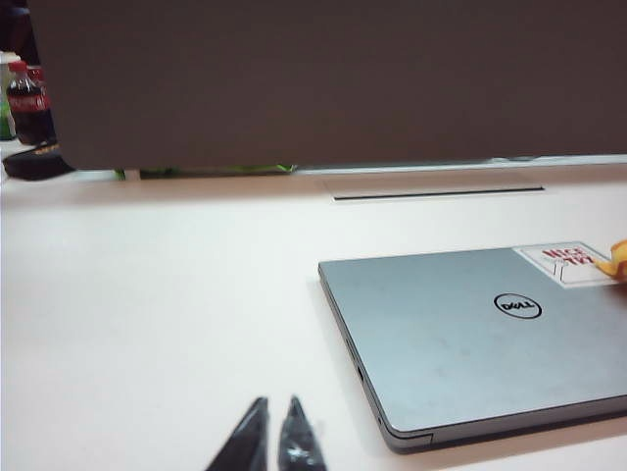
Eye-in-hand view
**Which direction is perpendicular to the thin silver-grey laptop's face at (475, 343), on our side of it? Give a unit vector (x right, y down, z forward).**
x=0.02, y=-0.91, z=-0.42

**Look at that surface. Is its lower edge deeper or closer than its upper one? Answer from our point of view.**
closer

